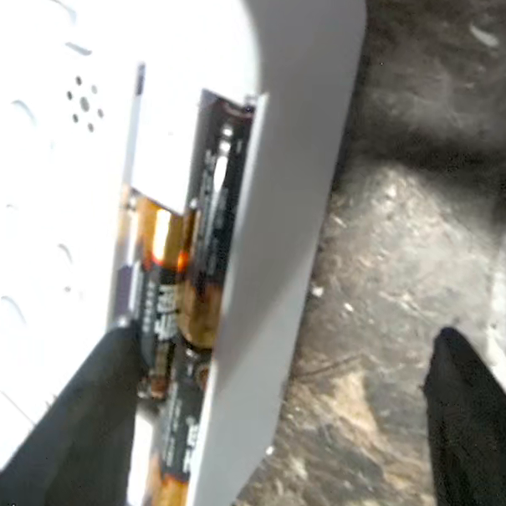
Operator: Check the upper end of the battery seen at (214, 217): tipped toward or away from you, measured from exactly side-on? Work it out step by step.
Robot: Ends: upper (232, 101); lower (194, 348)
Axis, lower to upper (right, down, forward): x=0.16, y=-0.81, z=-0.56
Result: toward me
